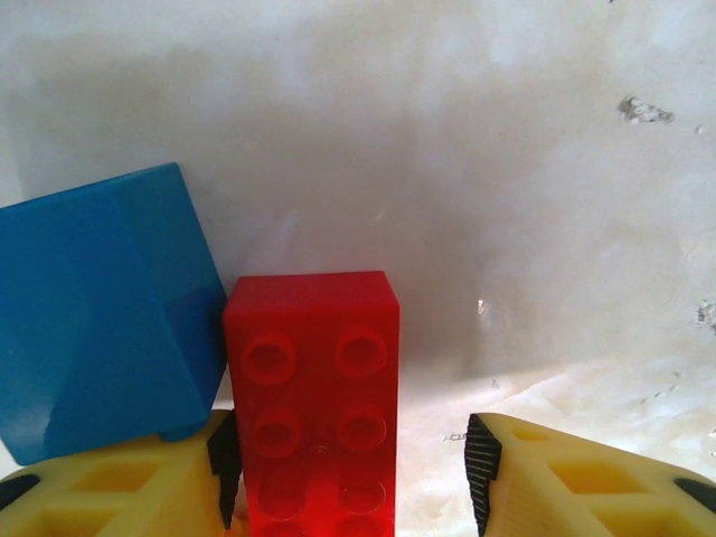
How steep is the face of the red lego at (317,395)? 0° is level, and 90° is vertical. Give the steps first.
Normal (right, down, forward): (0.08, 0.28, -0.96)
Up: (0.10, 0.32, -0.94)
Result: 3 degrees.
